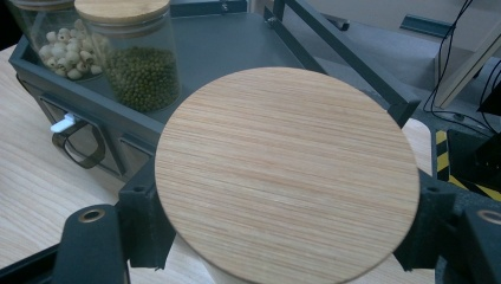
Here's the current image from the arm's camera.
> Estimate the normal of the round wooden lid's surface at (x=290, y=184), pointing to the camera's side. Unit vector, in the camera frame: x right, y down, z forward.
x=-0.01, y=-0.54, z=-0.84
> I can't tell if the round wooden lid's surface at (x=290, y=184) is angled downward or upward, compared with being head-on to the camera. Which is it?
up
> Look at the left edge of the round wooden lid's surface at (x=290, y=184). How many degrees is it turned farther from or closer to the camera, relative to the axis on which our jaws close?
farther by 1°
